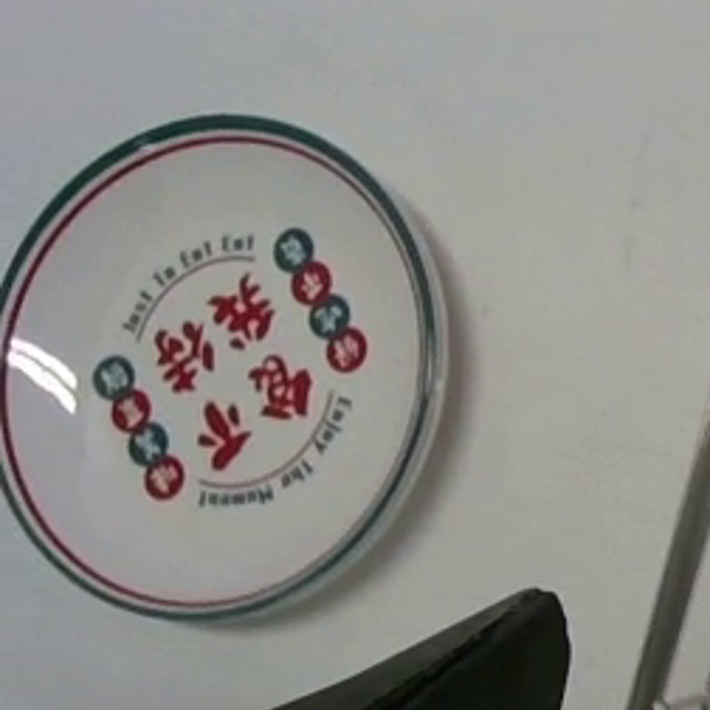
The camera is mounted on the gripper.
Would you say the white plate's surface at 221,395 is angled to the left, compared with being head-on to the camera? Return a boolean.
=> True
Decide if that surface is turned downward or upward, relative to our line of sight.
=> Upward
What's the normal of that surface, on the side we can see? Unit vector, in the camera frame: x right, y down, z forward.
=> [-0.58, -0.17, -0.80]
